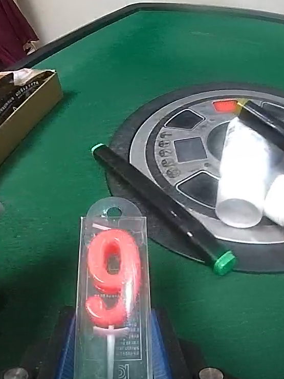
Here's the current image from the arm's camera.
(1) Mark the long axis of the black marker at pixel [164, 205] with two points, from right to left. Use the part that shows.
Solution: [232, 268] and [94, 145]
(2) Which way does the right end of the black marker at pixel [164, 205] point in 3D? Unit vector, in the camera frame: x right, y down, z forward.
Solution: x=0.58, y=0.51, z=-0.63
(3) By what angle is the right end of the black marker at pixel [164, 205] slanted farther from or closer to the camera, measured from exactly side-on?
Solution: 38 degrees closer
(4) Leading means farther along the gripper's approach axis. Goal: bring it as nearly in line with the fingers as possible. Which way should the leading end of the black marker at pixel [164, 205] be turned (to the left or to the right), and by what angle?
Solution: turn it 35 degrees right
